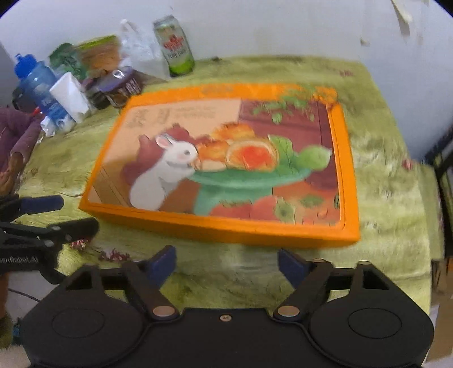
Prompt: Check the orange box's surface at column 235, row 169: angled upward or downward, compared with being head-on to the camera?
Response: Upward

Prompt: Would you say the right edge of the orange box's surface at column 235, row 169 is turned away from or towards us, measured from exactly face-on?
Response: Towards us

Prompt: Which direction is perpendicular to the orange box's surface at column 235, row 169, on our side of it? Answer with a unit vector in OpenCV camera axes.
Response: [-0.19, -0.50, -0.85]

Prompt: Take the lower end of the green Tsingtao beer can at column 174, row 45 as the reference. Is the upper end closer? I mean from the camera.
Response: Yes

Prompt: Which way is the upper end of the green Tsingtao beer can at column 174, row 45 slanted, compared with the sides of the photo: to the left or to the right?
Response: To the left

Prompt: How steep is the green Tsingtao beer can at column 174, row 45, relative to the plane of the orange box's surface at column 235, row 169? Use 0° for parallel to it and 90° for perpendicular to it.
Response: 89 degrees

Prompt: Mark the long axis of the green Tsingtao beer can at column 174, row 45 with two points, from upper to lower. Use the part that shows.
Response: column 162, row 17 and column 185, row 74

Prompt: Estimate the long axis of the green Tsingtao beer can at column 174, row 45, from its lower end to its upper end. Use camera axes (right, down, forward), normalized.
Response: [-0.20, -0.49, -0.85]

